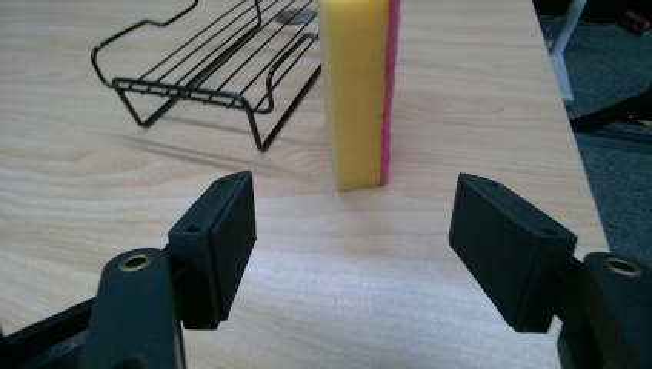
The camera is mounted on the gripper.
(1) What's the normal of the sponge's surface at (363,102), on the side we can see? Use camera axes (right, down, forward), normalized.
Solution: [0.09, 0.75, -0.65]
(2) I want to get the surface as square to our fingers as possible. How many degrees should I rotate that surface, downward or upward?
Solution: turn it up by 31°
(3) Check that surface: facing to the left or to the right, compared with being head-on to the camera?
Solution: right
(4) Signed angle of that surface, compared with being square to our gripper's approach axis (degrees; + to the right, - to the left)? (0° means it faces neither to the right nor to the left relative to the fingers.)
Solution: 6
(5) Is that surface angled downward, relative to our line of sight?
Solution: yes
